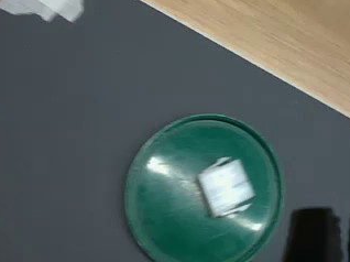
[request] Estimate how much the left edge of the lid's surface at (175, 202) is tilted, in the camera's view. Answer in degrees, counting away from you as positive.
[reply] -5
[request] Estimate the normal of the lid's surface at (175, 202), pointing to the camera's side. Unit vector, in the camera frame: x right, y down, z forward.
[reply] [0.08, -0.21, -0.97]
